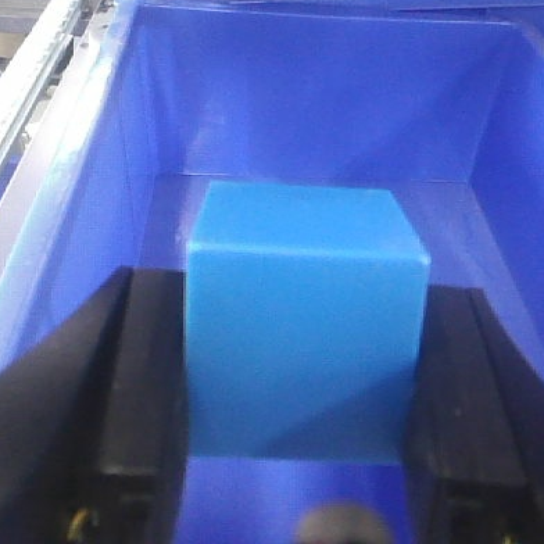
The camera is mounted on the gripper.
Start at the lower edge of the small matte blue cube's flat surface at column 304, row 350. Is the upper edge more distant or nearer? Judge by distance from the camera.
Nearer.
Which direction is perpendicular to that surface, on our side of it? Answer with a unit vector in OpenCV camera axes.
x=-0.02, y=0.50, z=-0.86
